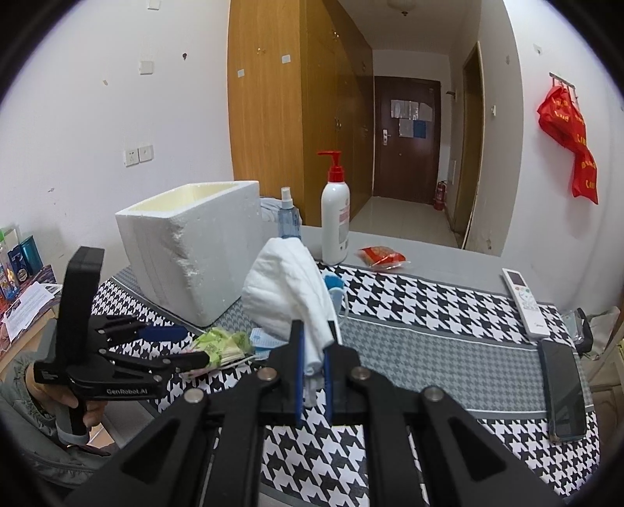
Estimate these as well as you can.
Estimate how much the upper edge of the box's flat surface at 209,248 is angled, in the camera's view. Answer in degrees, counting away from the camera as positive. -11
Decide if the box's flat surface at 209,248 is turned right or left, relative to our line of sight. Right
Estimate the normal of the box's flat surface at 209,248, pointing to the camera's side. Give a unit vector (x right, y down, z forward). x=0.92, y=0.16, z=-0.35
